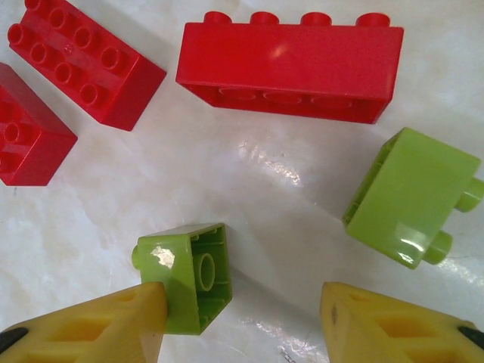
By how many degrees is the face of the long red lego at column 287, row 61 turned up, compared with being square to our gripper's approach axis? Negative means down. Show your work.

Normal (right, down, forward): [-0.30, 0.02, -0.96]
Fingers: [0.00, -0.43, 0.91]
Result: 24

